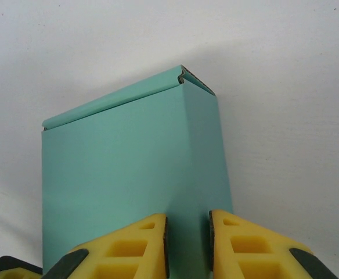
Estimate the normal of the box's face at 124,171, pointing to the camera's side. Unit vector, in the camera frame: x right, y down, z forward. x=-0.60, y=-0.06, z=-0.80
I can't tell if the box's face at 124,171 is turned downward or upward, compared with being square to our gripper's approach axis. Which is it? Upward
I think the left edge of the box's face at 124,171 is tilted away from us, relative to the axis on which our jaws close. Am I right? Yes
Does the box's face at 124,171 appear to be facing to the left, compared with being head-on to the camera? Yes
